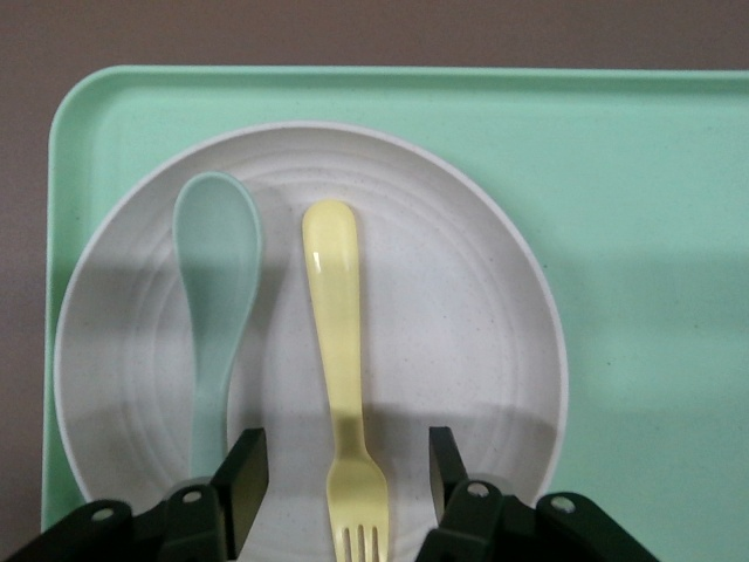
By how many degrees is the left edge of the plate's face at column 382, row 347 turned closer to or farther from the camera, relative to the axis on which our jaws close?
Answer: Farther from the camera by 3 deg
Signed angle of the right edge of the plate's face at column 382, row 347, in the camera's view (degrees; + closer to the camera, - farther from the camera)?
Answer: 2
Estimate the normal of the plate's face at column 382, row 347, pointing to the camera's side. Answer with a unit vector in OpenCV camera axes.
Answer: x=-0.06, y=0.03, z=-1.00
